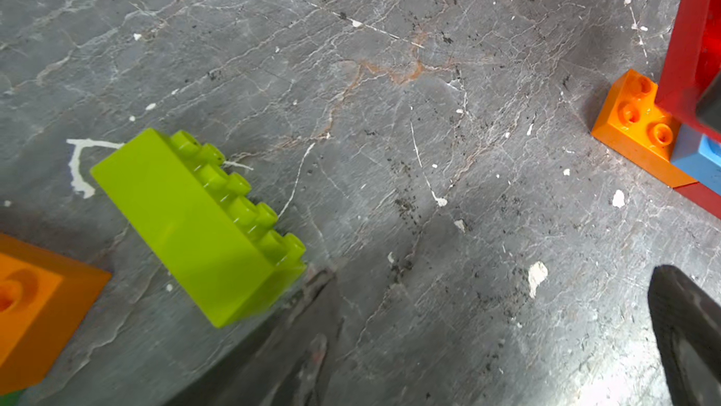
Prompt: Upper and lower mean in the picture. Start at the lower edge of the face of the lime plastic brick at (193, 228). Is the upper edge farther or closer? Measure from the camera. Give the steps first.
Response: Normal (right, down, forward): (-0.18, -0.15, -0.97)
Result: Farther.

